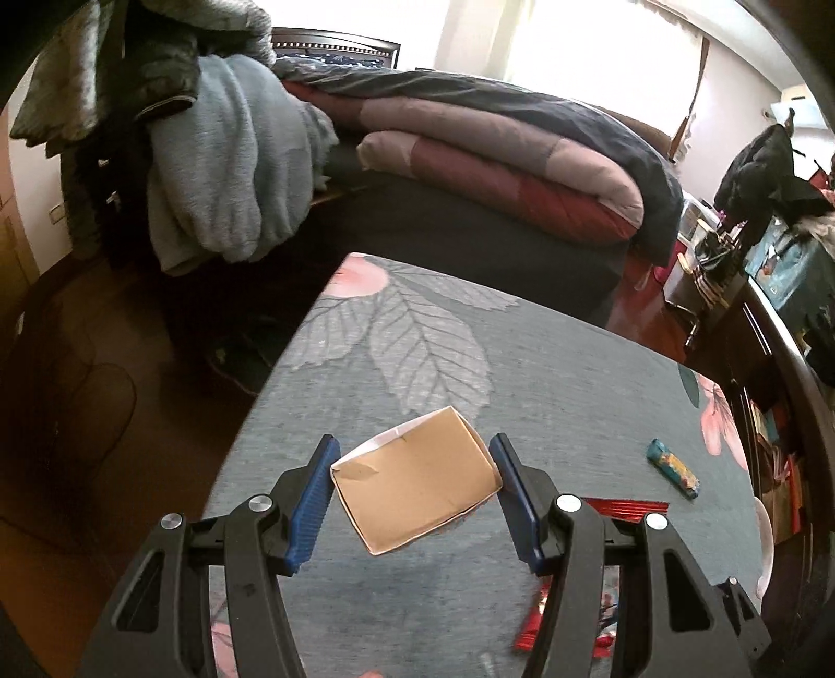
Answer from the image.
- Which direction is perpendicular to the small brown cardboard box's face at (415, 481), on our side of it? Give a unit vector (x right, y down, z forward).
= (0.01, -0.56, -0.83)
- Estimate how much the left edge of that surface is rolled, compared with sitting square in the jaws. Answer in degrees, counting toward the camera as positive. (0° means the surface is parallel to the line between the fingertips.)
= -1
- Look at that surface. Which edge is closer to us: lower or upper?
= lower
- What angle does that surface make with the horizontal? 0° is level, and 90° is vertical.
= 14°
